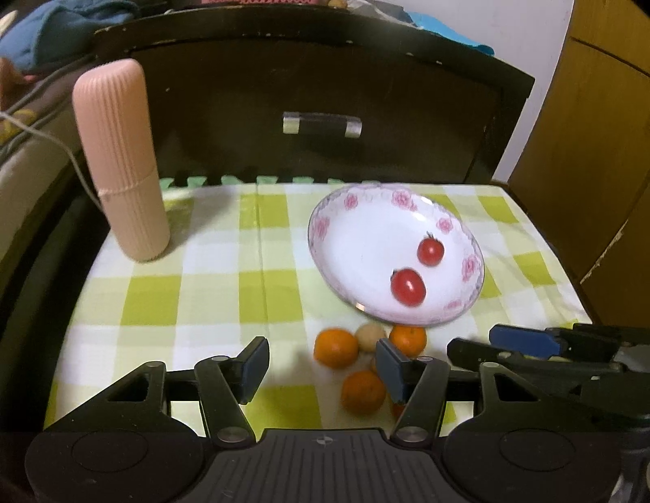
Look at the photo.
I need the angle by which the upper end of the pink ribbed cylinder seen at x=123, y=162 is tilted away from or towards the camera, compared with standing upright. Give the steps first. Ends: upper x=110, y=62; lower x=150, y=260
Axis, lower to upper (right, down, forward): [0.19, -0.69, -0.70]
Up: [0.16, -0.68, -0.72]
Result: 0 deg
